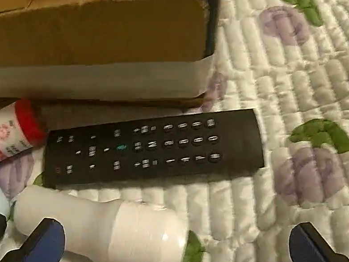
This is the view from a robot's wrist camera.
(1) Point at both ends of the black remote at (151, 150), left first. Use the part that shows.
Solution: (40, 162) and (262, 137)
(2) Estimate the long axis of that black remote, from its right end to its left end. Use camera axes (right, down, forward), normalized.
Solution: (-0.99, 0.12, 0.04)
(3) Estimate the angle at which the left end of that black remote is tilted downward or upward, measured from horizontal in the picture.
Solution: 7° down
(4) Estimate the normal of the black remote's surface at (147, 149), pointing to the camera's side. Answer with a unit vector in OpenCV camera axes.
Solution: (-0.09, -0.43, -0.90)
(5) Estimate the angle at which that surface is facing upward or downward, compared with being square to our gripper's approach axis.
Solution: 38° up
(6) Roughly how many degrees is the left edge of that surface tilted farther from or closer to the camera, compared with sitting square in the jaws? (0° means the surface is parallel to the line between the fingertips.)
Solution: 5° farther
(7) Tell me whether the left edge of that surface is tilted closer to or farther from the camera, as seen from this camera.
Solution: Farther
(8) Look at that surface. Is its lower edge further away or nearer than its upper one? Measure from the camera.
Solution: Nearer
